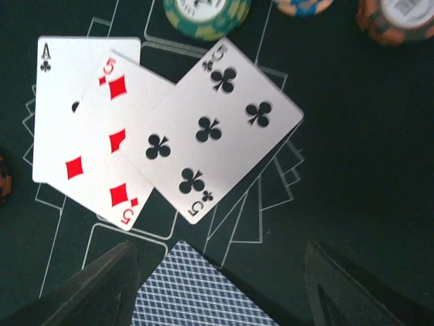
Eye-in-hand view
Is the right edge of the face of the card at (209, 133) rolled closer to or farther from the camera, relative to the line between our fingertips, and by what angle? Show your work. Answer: Normal (right, down, forward): [-0.08, -0.01, -1.00]
Line between the fingertips: [1.00, -0.01, -0.01]
Result: 4 degrees closer.
